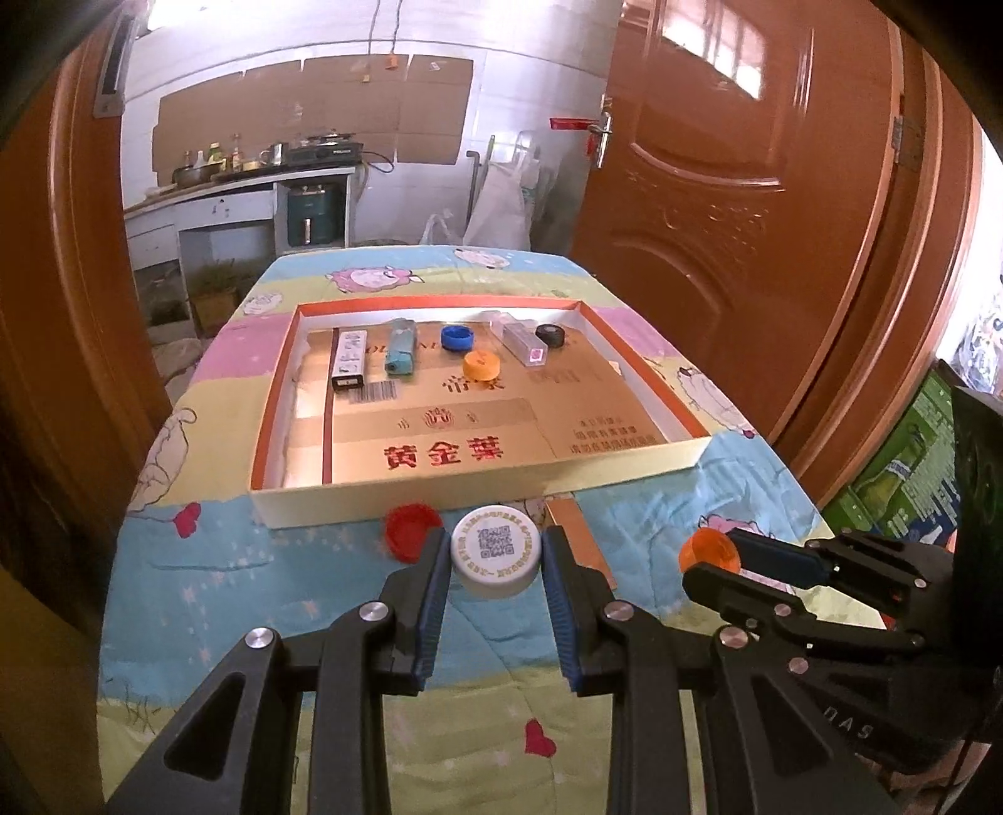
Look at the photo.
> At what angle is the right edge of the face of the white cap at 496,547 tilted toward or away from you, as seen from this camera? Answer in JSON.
{"direction": "toward", "degrees": 3}
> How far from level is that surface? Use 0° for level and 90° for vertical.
11°
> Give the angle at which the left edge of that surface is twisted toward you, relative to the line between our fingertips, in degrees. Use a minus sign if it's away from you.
-3
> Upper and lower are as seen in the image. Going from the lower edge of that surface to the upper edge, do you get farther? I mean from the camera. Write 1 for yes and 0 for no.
1
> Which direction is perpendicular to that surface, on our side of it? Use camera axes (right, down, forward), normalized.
[-0.03, -0.76, -0.65]
